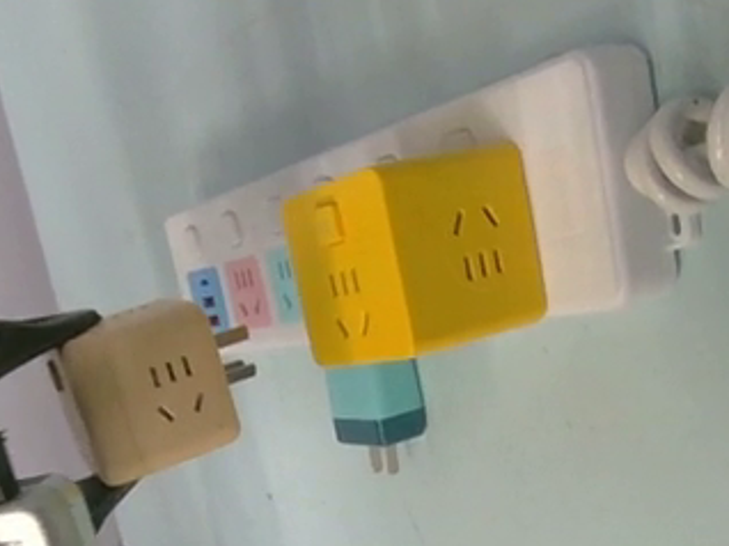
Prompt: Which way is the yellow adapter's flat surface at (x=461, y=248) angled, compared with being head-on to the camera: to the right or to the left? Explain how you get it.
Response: Normal (right, down, forward): x=0.55, y=-0.12, z=-0.83
Result: right

